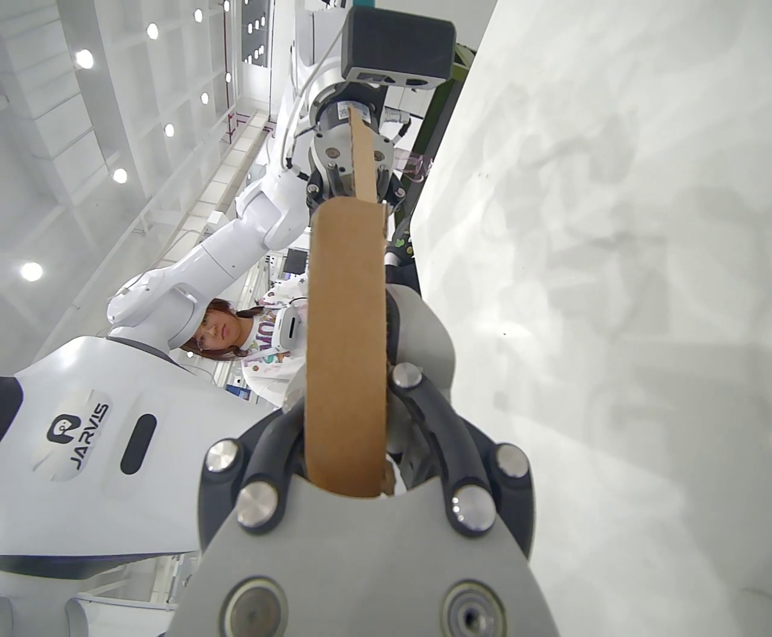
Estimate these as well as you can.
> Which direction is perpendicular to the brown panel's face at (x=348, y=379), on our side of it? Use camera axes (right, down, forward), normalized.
(0.15, -0.07, -0.99)
